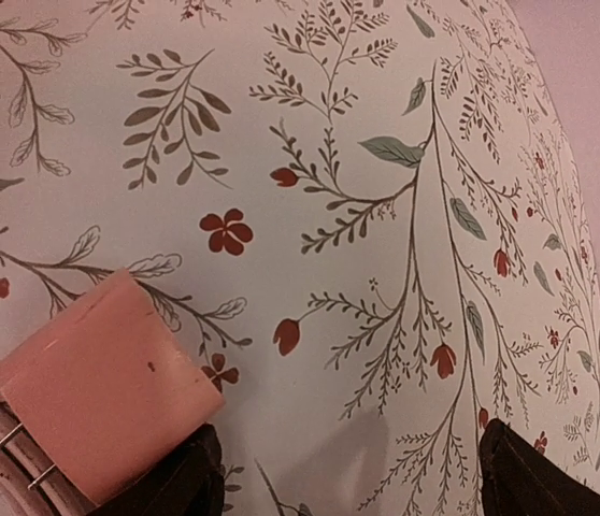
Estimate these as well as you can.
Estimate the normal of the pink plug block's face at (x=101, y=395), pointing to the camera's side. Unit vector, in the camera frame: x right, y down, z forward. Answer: x=0.43, y=-0.19, z=-0.88
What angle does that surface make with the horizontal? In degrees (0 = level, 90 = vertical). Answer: 3°
